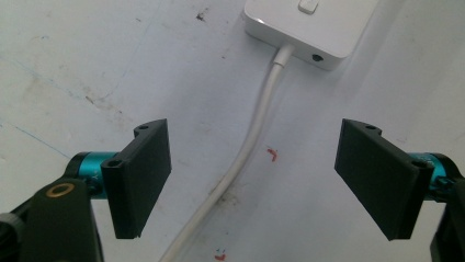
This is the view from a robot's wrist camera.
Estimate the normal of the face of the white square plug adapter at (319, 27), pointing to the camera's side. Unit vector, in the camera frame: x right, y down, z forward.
[-0.10, -0.06, -0.99]

